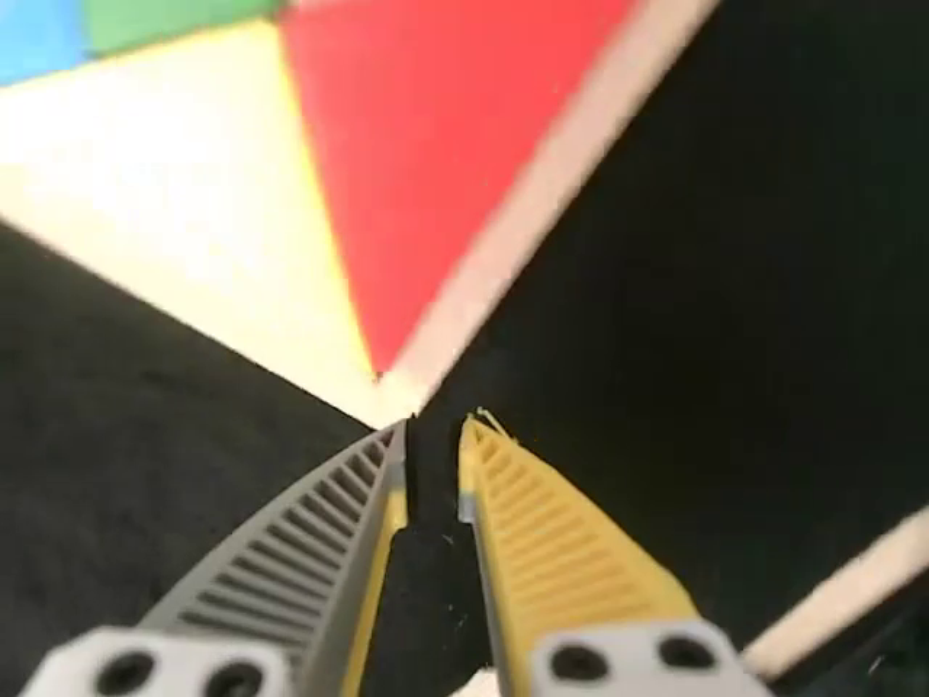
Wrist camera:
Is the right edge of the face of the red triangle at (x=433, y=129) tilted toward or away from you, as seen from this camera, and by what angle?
Toward me by 3 degrees.
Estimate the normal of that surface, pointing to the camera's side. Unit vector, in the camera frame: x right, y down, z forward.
(-0.01, 0.37, -0.93)
